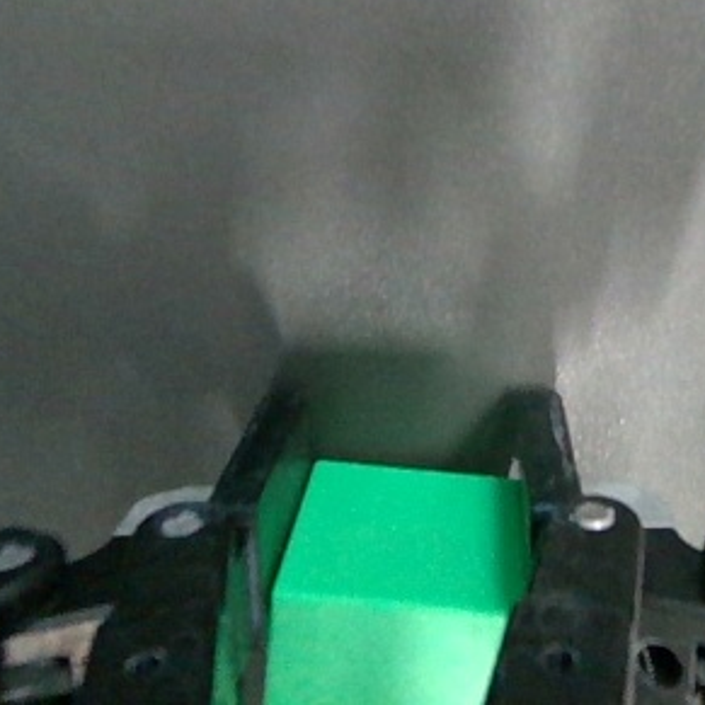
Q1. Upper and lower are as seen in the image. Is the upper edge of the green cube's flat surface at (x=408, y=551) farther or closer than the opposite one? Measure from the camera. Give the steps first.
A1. Normal (right, down, forward): x=-0.03, y=-0.89, z=-0.46
Result: Farther

